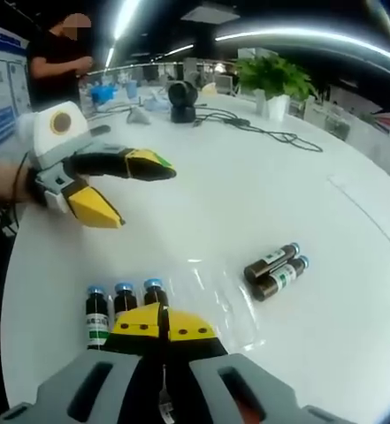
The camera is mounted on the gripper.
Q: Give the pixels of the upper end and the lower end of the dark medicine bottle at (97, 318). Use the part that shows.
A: (97, 286) and (98, 349)
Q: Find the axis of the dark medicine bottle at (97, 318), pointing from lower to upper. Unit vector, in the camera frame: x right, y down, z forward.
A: x=-0.32, y=-0.57, z=0.76
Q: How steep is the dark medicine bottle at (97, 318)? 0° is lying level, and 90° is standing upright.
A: 6°
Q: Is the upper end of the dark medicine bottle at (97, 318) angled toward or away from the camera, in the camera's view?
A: Away from the camera
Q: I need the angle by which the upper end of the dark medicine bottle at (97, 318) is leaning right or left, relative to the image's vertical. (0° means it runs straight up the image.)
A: Left by 1°
